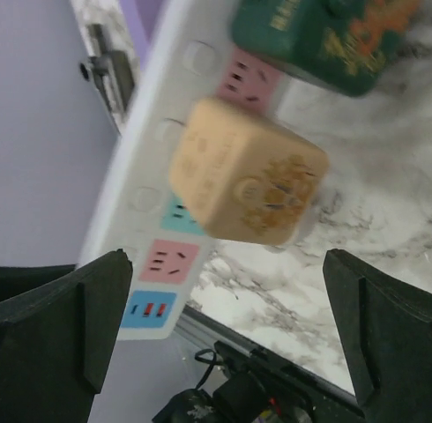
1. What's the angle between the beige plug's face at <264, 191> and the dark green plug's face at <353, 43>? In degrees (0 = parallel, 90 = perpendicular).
4 deg.
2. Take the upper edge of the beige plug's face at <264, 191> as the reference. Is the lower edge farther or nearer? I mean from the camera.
Farther.
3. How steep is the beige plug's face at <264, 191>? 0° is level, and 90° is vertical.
71 deg.
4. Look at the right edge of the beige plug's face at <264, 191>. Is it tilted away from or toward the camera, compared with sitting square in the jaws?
Away.
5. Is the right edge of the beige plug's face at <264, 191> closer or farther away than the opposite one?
Farther away.
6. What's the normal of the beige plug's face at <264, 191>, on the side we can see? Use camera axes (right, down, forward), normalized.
(0.34, 0.48, -0.81)
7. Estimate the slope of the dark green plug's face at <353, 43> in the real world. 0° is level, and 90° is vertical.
68 deg.
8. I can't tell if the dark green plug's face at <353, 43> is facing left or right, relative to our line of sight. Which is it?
Right.
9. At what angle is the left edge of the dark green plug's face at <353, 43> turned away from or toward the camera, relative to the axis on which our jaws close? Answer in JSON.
{"direction": "toward", "degrees": 20}
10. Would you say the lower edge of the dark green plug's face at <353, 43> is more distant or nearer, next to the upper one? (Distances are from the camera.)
More distant.
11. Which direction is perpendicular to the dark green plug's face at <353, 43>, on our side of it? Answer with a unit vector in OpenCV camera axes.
(0.29, 0.53, -0.80)
